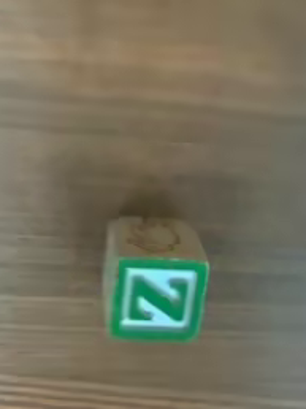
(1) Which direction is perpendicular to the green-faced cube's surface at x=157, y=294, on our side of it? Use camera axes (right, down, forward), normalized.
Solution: [0.12, 0.41, -0.90]
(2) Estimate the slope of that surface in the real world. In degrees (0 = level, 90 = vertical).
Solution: 0°
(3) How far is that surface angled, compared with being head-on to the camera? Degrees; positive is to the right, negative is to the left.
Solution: 9
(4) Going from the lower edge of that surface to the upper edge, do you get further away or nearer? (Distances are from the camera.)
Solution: nearer
